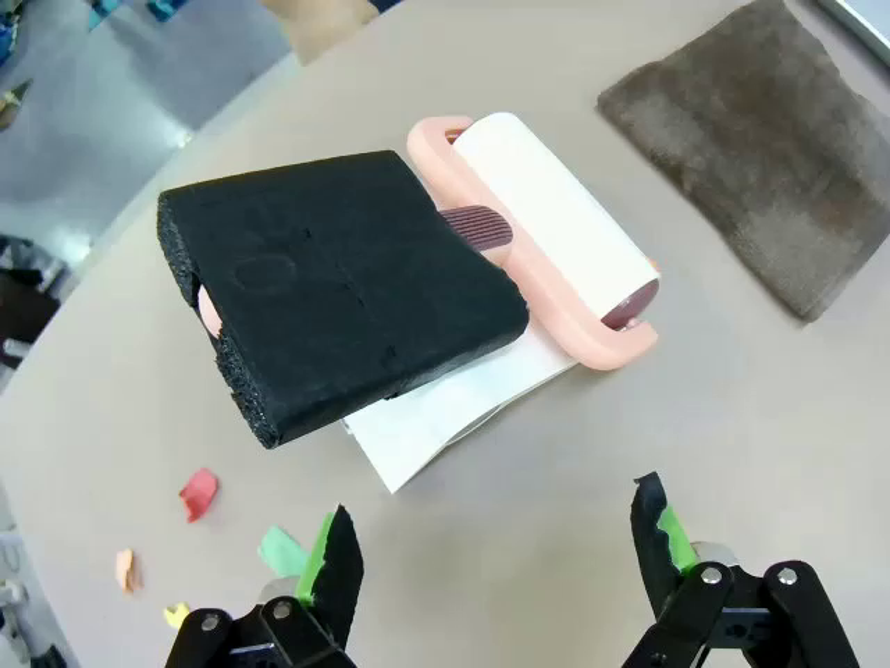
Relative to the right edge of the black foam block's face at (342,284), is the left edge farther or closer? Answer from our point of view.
Closer
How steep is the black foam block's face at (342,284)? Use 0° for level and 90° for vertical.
39 deg
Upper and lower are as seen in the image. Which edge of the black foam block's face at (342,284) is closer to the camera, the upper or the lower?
The lower edge
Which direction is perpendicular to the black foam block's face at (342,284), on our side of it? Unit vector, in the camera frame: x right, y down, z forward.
[0.36, -0.52, -0.78]
